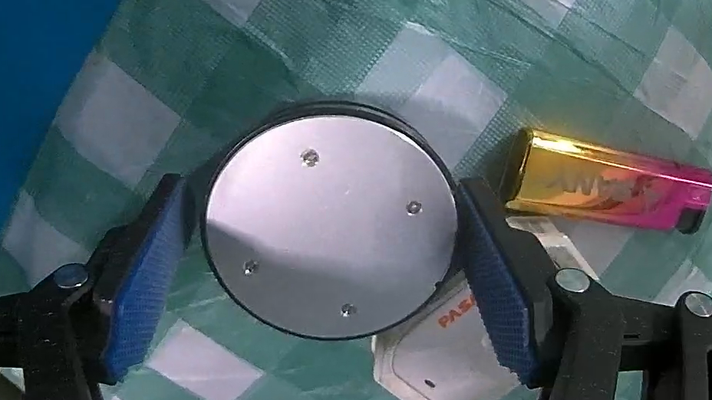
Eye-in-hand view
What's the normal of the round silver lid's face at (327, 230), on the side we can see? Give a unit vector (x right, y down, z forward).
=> (0.06, 0.33, -0.94)
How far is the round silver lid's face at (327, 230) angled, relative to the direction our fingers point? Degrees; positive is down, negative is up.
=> -12
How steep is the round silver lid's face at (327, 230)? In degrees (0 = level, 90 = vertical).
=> 3°
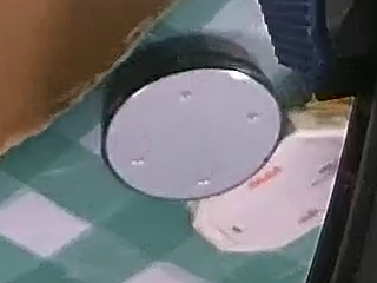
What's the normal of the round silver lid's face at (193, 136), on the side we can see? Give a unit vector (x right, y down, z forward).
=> (0.16, 0.58, -0.80)
